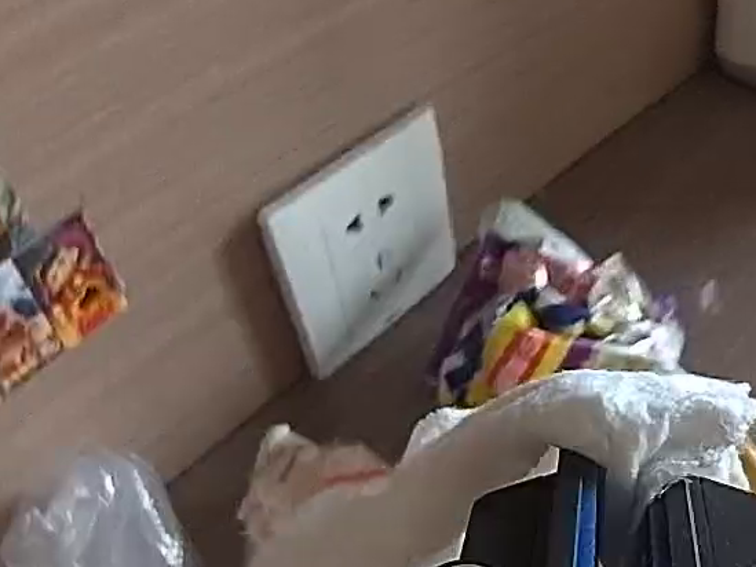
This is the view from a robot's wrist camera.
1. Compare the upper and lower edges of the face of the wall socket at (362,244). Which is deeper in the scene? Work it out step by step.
Normal (right, down, forward): [0.67, 0.38, -0.64]
Result: lower
